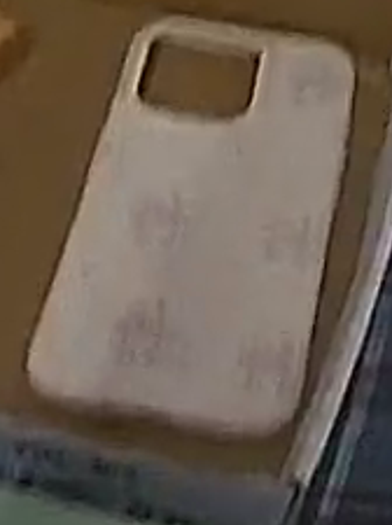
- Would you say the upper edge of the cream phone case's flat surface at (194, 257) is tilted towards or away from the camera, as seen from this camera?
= Away.
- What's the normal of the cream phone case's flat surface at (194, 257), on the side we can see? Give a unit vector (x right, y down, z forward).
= [0.04, -0.55, -0.83]
